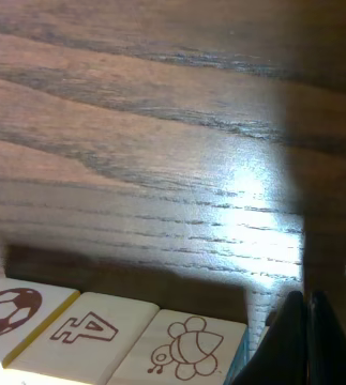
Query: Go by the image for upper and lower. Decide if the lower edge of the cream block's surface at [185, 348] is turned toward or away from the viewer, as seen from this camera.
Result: Toward.
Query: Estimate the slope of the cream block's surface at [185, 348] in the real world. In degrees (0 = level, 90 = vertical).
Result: 90 degrees.
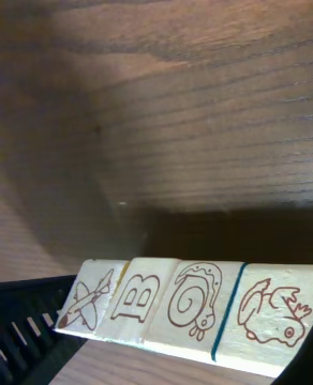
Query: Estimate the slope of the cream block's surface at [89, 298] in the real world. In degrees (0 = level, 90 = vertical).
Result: 41 degrees.
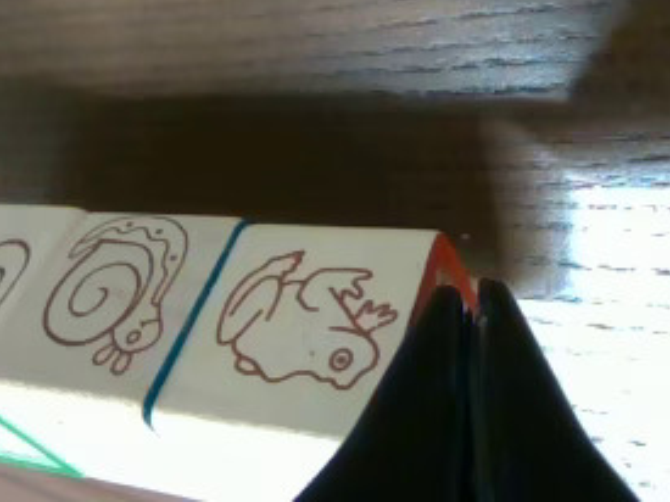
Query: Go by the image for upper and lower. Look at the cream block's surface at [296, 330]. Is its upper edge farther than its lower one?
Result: Yes.
